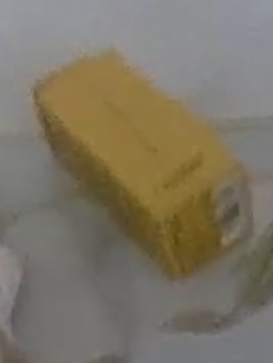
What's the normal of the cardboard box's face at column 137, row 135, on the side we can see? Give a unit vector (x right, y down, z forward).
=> x=-0.21, y=-0.64, z=-0.74
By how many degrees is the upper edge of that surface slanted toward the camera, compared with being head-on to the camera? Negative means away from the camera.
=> -43
